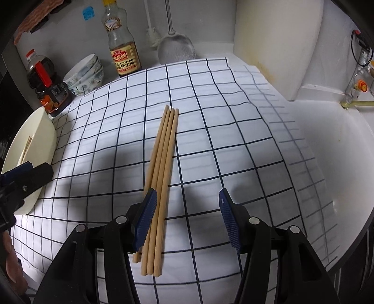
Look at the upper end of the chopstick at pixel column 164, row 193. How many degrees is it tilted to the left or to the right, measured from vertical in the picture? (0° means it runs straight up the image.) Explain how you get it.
Ends: upper column 177, row 109; lower column 156, row 276
Result: To the right by 7 degrees
